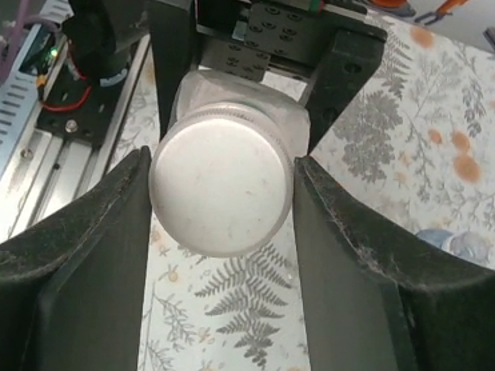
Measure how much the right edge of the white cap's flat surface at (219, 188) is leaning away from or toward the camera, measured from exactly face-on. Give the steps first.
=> Normal (right, down, forward): (-0.04, 0.26, -0.96)
Result: 5 degrees toward
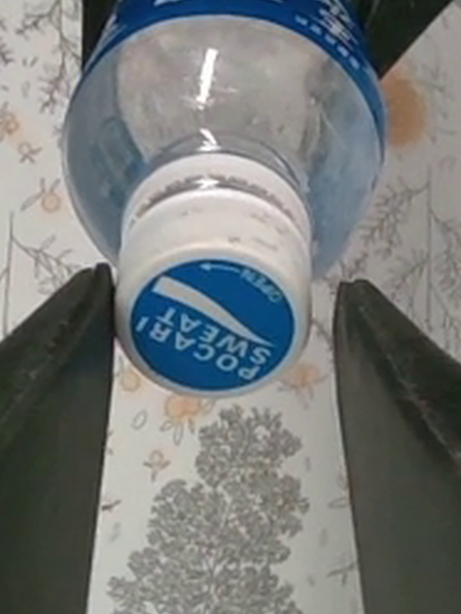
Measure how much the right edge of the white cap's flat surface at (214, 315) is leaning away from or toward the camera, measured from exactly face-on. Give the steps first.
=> Normal (right, down, forward): (0.03, 0.54, -0.84)
Result: 1 degree away
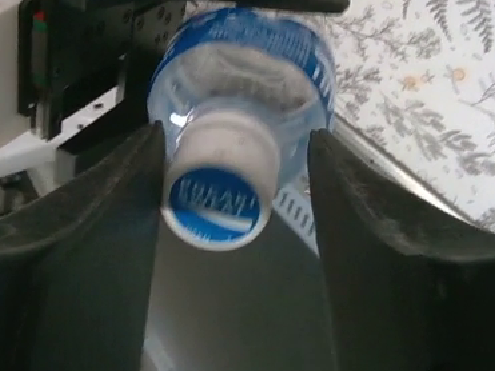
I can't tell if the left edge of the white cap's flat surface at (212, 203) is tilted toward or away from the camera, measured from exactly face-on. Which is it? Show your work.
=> Normal (right, down, forward): (-0.14, 0.46, -0.88)
Result: away
